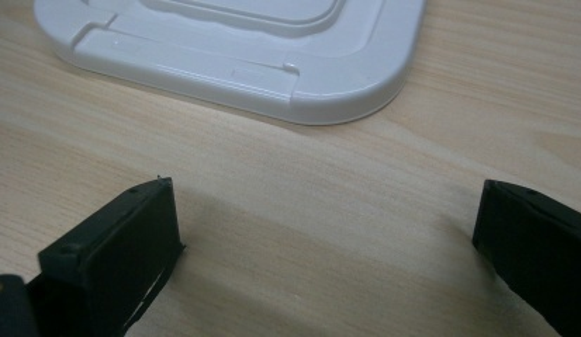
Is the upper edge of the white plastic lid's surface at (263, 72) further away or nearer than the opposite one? Further away.
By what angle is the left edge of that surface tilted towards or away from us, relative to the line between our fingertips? Away by 2°.
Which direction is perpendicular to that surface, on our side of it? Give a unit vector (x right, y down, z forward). [-0.05, -0.46, -0.89]
